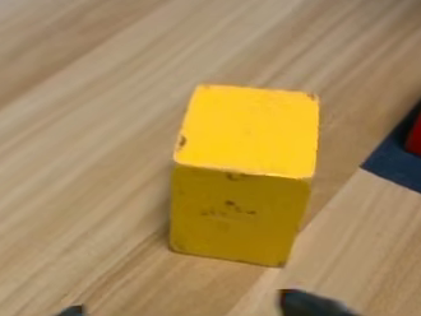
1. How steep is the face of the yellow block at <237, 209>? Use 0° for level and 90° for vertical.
88 degrees
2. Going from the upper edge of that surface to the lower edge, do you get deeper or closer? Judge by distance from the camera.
Deeper
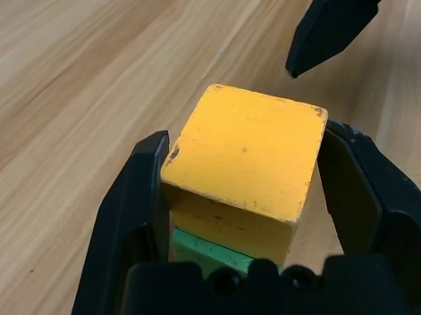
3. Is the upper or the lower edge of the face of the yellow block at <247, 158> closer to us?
Lower
